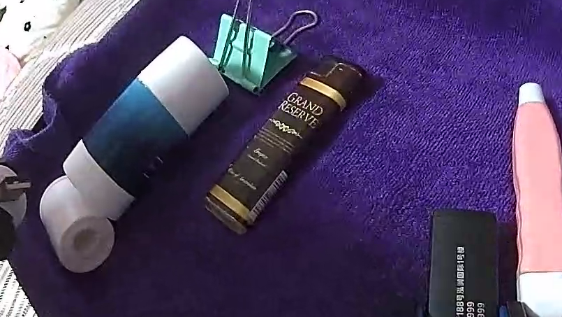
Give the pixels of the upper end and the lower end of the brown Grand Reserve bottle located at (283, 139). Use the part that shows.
(349, 58) and (223, 225)
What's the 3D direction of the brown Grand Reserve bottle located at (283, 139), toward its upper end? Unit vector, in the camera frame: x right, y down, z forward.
(0.58, -0.78, 0.25)
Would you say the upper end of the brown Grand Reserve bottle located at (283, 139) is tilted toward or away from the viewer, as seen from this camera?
away
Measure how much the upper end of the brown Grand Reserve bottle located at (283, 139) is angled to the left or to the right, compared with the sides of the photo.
37° right
